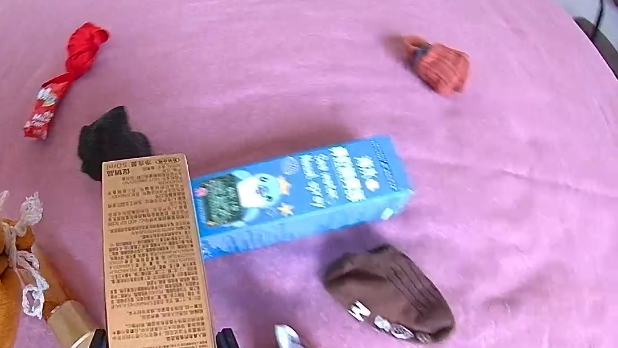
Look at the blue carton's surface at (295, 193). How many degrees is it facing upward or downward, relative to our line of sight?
up by 25°

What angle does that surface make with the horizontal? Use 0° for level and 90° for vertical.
5°

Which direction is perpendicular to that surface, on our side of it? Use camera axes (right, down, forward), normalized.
x=0.05, y=-0.48, z=-0.88

